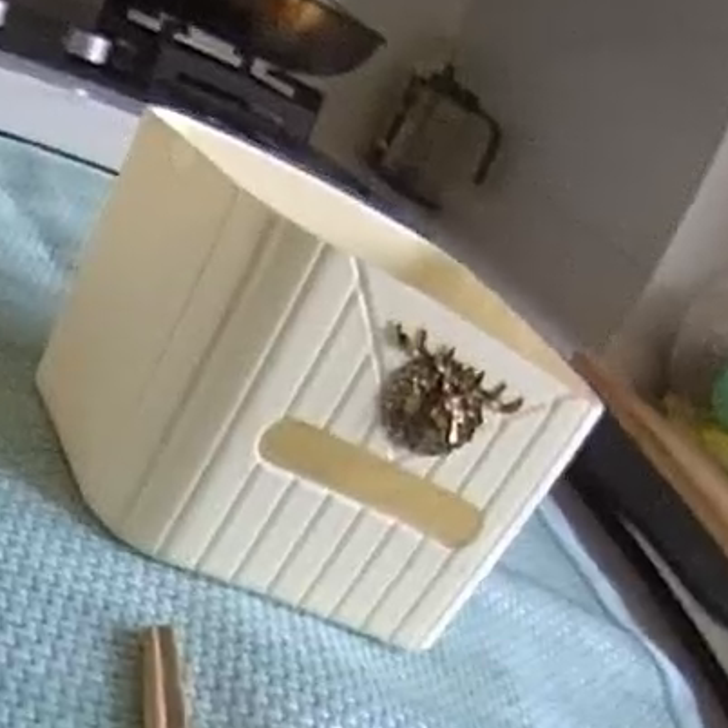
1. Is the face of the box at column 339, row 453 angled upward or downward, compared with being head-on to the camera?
downward
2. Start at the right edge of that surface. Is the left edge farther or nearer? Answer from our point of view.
nearer
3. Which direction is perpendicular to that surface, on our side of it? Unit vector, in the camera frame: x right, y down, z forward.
(0.38, 0.48, -0.79)
